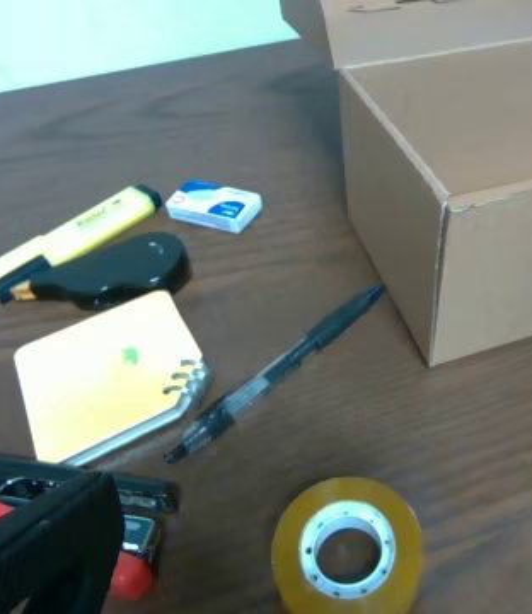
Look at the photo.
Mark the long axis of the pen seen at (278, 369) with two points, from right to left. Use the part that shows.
(381, 286) and (165, 461)

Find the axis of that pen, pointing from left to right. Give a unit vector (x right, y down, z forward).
[0.74, -0.54, 0.40]

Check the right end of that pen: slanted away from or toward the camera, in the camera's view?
away

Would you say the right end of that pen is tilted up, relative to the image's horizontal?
yes

